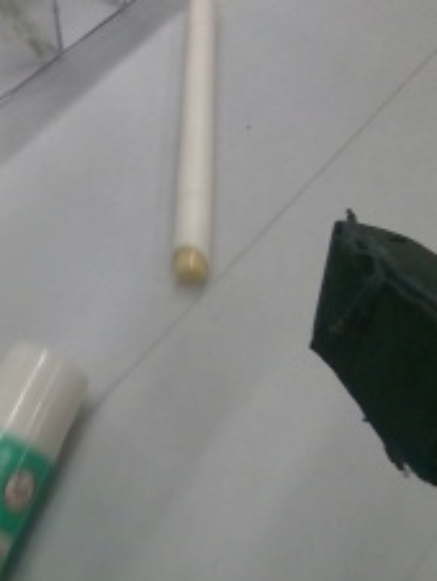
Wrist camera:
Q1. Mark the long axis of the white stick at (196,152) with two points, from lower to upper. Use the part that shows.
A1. (190,286) and (203,0)

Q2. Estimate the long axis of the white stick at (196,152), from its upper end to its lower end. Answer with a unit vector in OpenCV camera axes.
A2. x=-0.01, y=0.83, z=-0.56

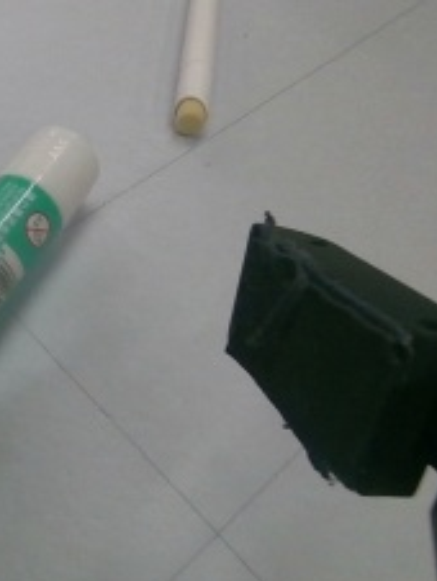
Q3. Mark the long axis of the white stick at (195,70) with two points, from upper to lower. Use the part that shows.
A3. (204,0) and (187,135)

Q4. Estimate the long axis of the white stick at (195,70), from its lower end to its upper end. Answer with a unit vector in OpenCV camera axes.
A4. x=0.05, y=-0.80, z=0.60

